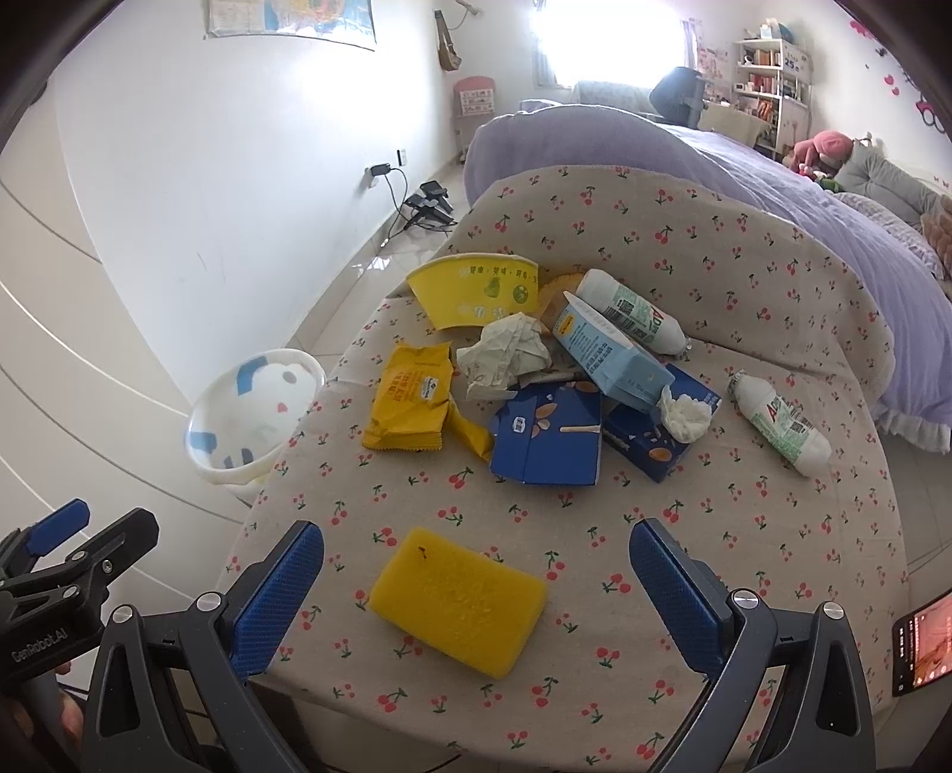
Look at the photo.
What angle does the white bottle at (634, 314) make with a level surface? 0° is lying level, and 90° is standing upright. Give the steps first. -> Ends: right (684, 354); left (583, 277)
Axis, left to right (right, down, forward): x=0.85, y=0.52, z=0.04
Up: x=-0.10, y=-0.70, z=-0.71
Result: 28°
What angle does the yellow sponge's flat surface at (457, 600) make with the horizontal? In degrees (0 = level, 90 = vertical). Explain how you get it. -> Normal (right, down, forward): x=-0.11, y=-0.67, z=-0.73
Up: x=-0.10, y=-0.70, z=-0.71
Result: 2°
